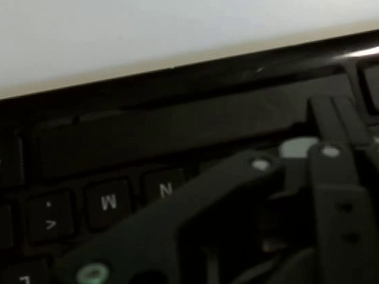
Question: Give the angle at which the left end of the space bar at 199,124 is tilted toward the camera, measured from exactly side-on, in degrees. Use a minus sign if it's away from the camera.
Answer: 2

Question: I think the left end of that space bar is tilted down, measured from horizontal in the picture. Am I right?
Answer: yes

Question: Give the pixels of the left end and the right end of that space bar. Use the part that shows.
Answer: 38,160 and 351,89

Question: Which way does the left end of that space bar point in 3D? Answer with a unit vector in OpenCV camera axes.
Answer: (-0.98, 0.22, 0.00)

